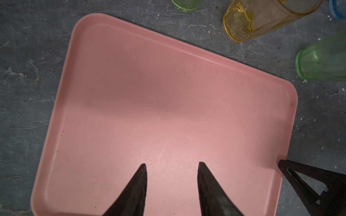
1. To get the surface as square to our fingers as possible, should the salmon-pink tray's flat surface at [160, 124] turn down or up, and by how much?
turn it down by 26°
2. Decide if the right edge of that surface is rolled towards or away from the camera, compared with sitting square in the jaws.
away
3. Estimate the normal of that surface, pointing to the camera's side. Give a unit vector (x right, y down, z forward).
[0.18, 0.06, -0.98]
